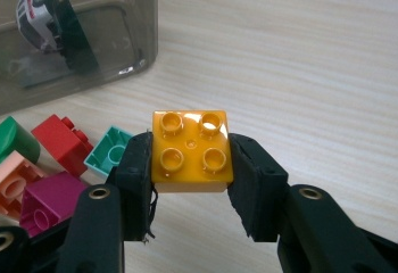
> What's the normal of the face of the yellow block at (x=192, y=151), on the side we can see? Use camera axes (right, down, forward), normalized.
[0.08, -0.46, -0.89]
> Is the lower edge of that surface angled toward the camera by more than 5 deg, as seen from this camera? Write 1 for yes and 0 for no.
1
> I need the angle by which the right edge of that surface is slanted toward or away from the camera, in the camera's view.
3 deg away from the camera
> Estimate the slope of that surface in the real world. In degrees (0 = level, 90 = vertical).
3 deg
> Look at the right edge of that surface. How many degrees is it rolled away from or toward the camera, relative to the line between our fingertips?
2 deg toward the camera
